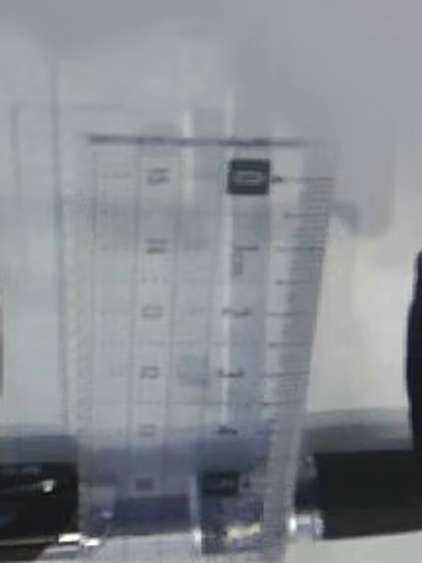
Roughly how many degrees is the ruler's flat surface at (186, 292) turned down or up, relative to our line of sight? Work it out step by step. Normal (right, down, forward): x=0.06, y=0.53, z=-0.84
Result: 33 deg down
